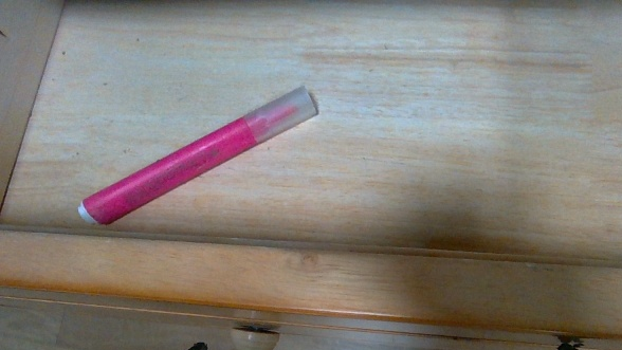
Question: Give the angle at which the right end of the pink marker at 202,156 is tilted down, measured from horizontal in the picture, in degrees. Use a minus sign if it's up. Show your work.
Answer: Ends: right 311,98; left 83,219
Result: -28

